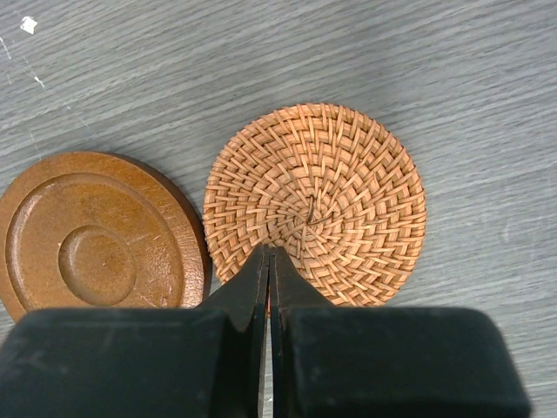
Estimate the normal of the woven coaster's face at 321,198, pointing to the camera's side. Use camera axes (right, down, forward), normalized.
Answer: [-0.12, 0.17, -0.98]
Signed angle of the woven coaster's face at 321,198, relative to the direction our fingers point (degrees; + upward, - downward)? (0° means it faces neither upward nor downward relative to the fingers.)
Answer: 40
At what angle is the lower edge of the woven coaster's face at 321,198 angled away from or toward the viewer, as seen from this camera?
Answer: 8 degrees away
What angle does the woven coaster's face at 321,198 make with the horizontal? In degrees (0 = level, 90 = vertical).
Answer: 1 degree
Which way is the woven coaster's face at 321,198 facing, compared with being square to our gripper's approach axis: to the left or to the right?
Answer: left
